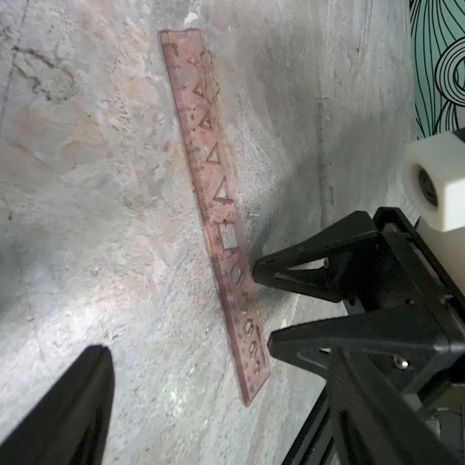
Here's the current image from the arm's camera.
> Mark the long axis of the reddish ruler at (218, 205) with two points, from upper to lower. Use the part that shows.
(179, 27) and (261, 401)
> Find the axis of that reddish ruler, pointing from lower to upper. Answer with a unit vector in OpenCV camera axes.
(-0.21, -0.89, -0.40)
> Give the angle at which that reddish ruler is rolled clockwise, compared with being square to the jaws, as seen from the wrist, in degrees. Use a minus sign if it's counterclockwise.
-13
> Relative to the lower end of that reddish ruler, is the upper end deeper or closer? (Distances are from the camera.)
Closer
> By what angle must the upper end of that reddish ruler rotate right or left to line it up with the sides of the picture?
Turn it right by 12°
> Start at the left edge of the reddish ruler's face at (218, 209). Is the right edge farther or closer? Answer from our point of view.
Farther
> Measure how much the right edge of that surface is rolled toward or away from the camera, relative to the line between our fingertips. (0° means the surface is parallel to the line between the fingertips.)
Away from the camera by 49°
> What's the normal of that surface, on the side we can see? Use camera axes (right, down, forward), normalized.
(0.78, 0.10, -0.62)
